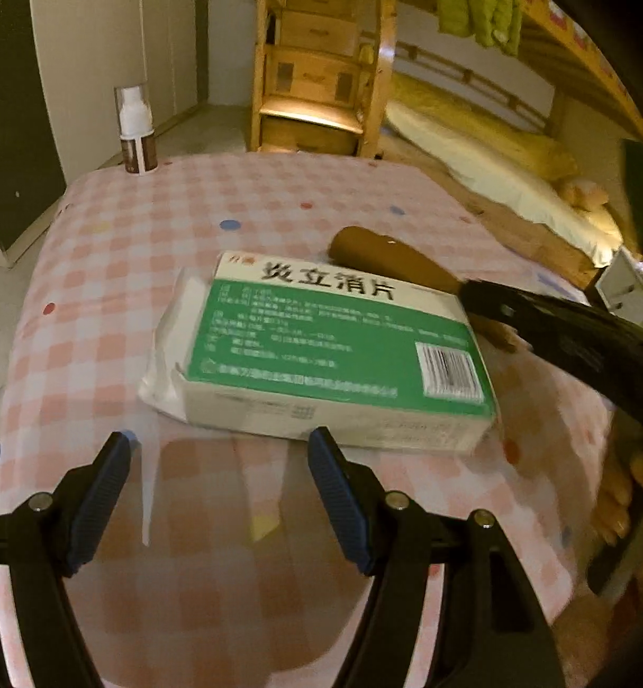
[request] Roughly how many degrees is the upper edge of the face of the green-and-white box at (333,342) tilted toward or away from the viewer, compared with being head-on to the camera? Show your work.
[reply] Normal (right, down, forward): x=0.25, y=-0.62, z=-0.74
Result: 40° away from the viewer
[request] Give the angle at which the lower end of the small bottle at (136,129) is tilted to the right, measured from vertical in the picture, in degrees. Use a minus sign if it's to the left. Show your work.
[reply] Ends: lower (142,174); upper (130,85)
Result: 8
